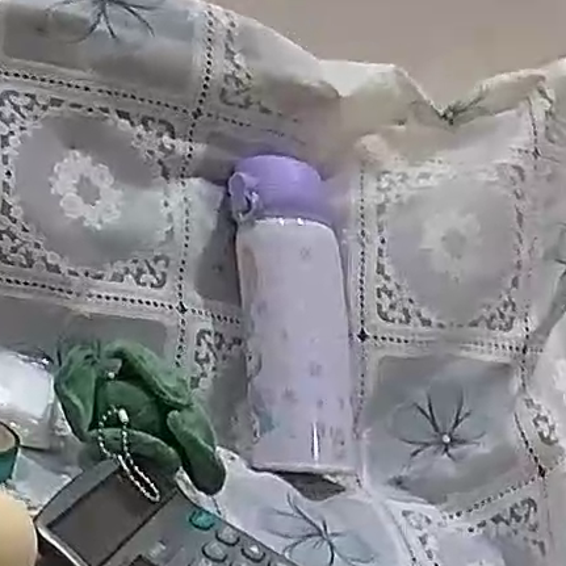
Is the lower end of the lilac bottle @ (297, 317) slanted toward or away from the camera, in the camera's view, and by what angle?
Toward by 10°.
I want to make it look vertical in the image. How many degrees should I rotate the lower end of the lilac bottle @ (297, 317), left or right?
Turn it left by 6°.
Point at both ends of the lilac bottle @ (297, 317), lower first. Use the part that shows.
(310, 481) and (273, 155)
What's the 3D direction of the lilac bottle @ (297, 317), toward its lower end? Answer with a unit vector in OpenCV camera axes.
x=0.06, y=0.98, z=-0.21
